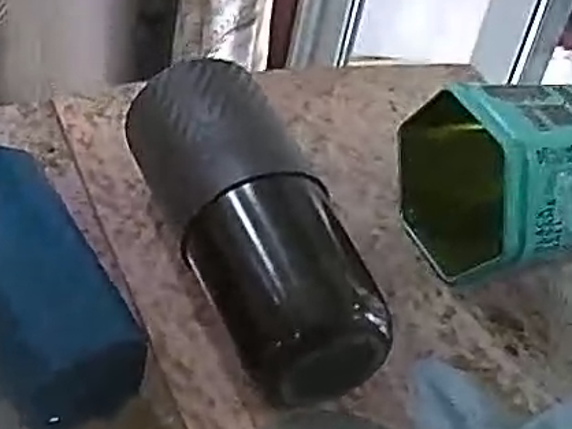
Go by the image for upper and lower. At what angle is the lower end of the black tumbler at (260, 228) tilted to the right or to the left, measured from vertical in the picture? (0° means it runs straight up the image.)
to the right by 27 degrees
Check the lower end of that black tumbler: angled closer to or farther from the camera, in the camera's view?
closer to the camera
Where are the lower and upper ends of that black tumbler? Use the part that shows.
(341, 395) and (175, 64)
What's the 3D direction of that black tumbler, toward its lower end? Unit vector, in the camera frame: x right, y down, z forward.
(0.38, 0.75, -0.55)
